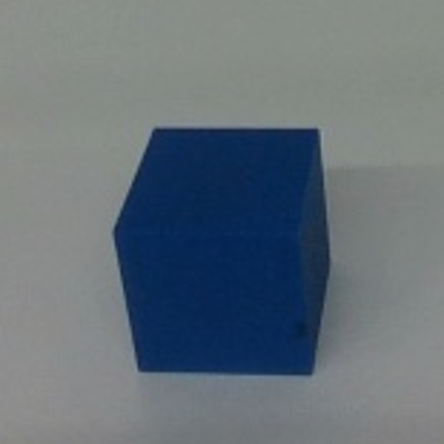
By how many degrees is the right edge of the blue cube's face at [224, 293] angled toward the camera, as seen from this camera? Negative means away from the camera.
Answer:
13
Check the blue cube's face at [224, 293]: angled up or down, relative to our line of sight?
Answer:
Down.
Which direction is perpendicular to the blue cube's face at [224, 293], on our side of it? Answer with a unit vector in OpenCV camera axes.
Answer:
x=-0.17, y=0.63, z=-0.76
